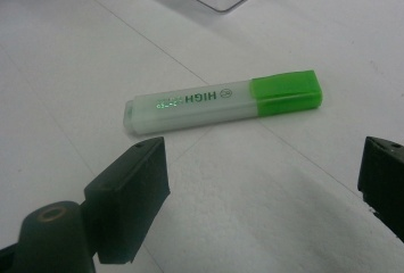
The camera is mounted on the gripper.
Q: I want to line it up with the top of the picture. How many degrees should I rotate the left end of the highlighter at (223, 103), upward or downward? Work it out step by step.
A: Ends: left (122, 119); right (321, 87)
Result: turn it 9 deg upward
